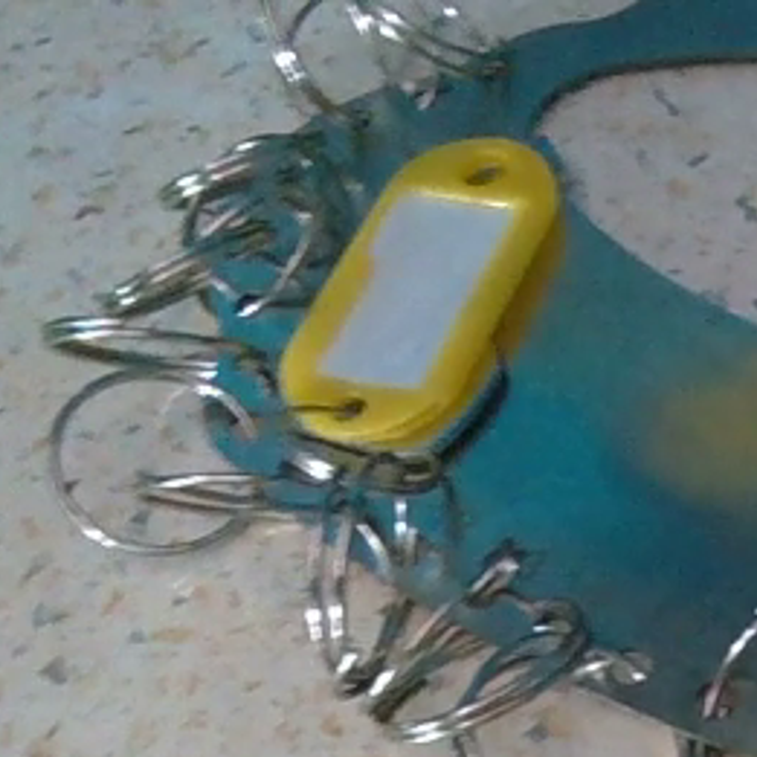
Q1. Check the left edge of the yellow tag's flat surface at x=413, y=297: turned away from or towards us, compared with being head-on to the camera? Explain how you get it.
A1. Normal (right, down, forward): [-0.27, -0.65, -0.71]
Result: Away from us.

